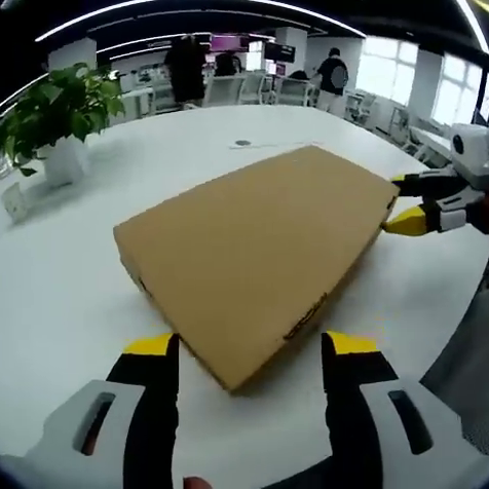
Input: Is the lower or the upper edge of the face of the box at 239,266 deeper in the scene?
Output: upper
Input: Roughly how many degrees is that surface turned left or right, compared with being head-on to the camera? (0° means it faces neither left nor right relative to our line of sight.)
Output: right by 6°
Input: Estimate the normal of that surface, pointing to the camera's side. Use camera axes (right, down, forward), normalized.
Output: x=0.10, y=-0.66, z=-0.74
